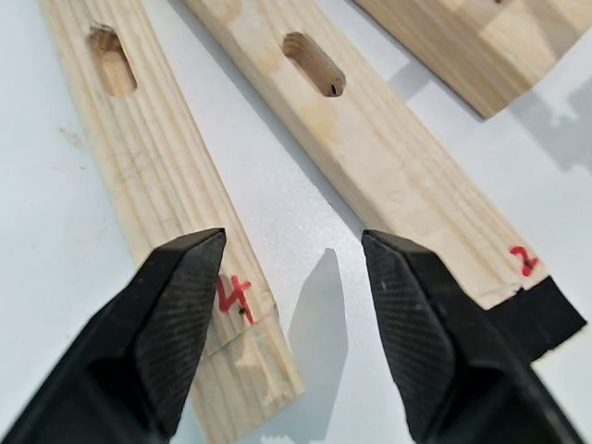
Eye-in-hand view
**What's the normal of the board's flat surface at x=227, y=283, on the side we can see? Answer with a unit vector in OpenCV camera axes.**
[0.04, -0.25, -0.97]

